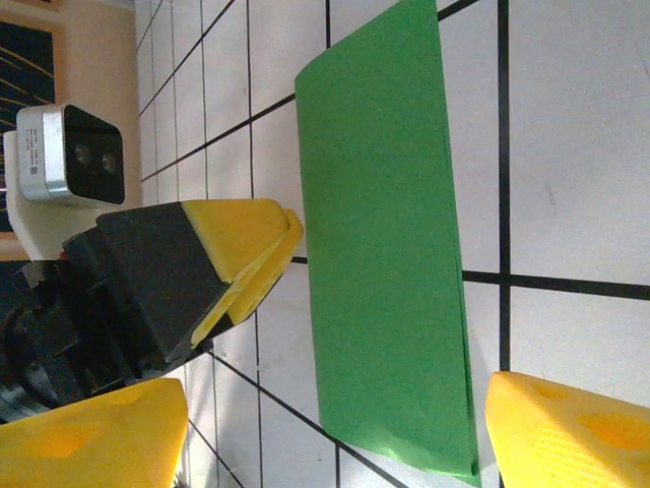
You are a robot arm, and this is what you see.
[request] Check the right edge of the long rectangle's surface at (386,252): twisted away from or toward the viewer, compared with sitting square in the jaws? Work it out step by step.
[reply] Normal (right, down, forward): [-0.82, 0.04, -0.57]
Line between the fingertips: [1.00, -0.02, -0.01]
Result: Toward
